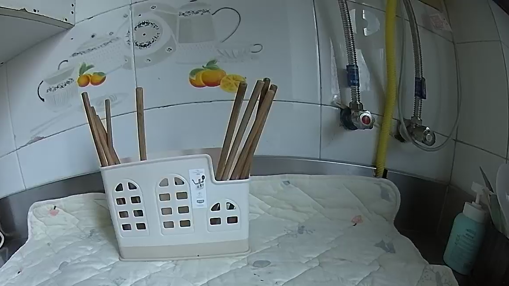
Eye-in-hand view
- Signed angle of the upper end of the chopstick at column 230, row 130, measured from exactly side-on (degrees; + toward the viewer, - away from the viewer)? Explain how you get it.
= Ends: upper column 243, row 81; lower column 217, row 179
Axis, lower to upper (right, down, forward): (0.27, -0.76, -0.59)
Result: 37
